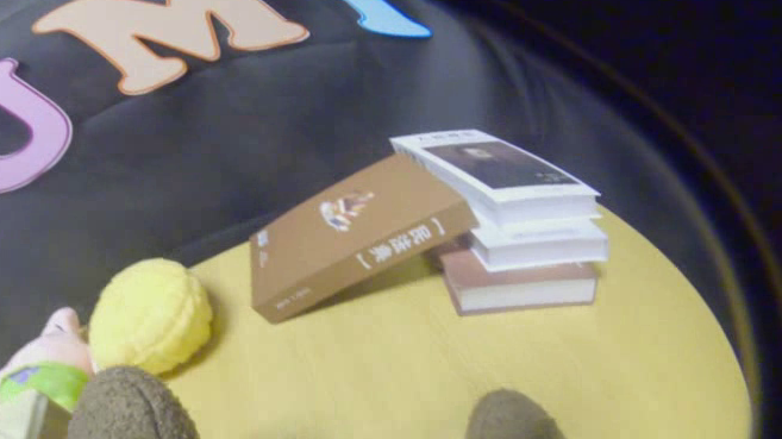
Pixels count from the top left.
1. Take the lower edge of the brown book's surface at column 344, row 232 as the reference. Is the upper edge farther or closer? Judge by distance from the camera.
Farther.
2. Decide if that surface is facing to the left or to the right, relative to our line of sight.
Left.
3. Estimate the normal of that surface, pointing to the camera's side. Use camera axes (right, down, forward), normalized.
[-0.46, -0.71, -0.53]
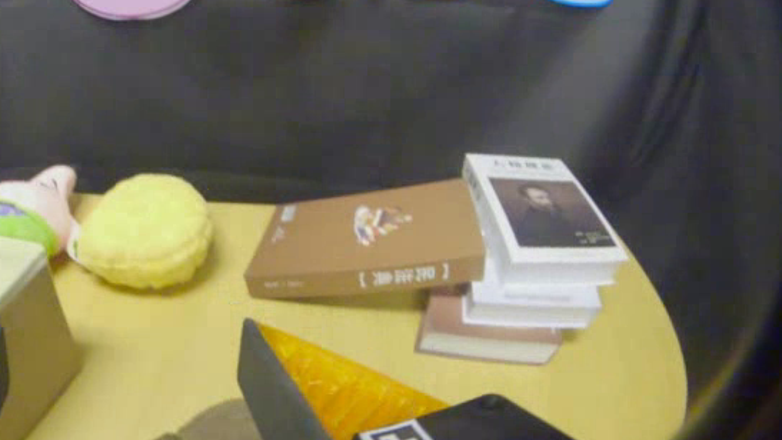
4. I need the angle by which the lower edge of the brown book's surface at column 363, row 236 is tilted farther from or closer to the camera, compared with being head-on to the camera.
Closer by 55°.
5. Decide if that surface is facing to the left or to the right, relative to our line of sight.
Left.
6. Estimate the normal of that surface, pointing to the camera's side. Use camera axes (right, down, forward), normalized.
[-0.15, -0.82, -0.55]
